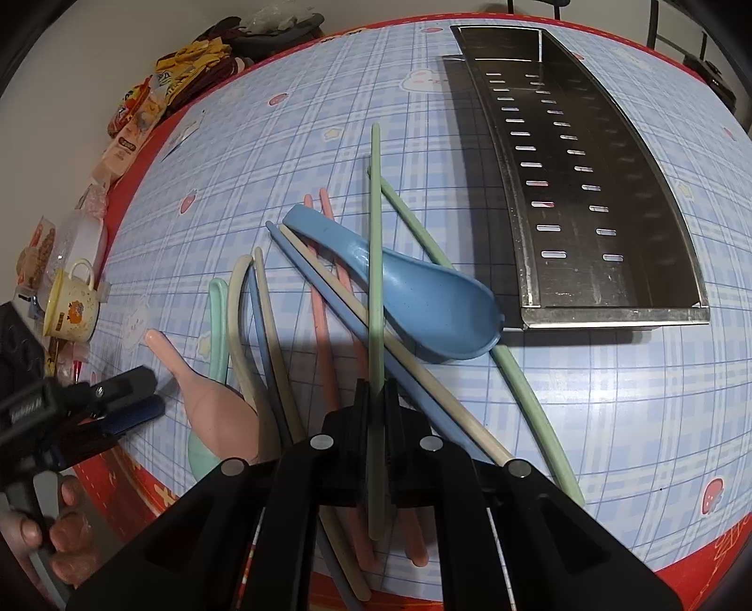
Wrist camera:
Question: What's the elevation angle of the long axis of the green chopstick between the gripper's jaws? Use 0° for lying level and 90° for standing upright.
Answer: 2 deg

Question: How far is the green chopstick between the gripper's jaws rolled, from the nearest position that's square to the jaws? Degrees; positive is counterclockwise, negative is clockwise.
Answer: 0

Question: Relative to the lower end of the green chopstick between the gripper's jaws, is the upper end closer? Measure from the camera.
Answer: no

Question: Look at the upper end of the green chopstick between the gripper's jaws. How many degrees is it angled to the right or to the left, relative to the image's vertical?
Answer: 0 deg

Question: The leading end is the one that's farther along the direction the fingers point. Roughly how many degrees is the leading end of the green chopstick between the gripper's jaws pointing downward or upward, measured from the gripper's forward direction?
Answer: up by 57 deg

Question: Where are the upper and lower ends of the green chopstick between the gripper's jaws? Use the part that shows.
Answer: (375,122) and (377,540)

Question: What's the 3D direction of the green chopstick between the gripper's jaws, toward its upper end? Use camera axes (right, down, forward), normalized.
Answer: [0.00, -0.94, 0.34]

